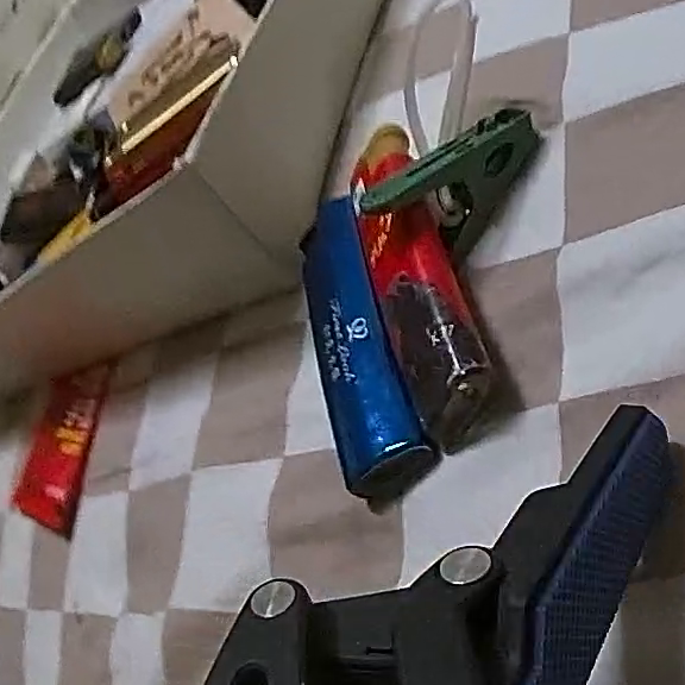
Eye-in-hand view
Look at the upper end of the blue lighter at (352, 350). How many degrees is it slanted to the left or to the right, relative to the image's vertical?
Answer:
left by 15 degrees
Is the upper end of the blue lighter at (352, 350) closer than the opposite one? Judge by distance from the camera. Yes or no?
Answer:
no
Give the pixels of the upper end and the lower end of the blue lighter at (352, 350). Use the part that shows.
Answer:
(321, 200) and (398, 495)
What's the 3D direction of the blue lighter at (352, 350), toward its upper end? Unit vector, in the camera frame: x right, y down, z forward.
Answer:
(-0.18, -0.72, 0.67)
